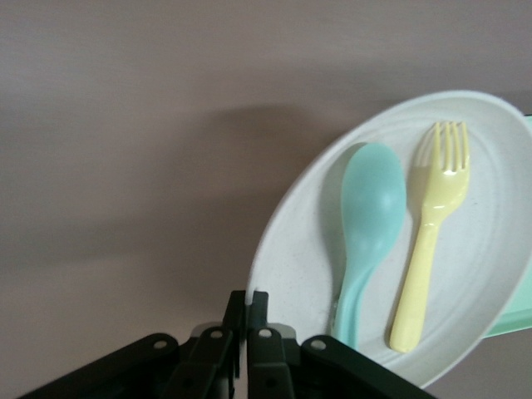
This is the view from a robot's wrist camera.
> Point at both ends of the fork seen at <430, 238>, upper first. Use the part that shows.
<459, 122> and <400, 352>
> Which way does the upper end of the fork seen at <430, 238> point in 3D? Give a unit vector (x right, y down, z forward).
[0.04, -0.93, -0.36]
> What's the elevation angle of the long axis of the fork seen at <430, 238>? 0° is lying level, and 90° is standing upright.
3 degrees
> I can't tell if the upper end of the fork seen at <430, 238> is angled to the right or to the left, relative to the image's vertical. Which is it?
to the right
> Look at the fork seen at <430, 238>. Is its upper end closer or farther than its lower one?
closer
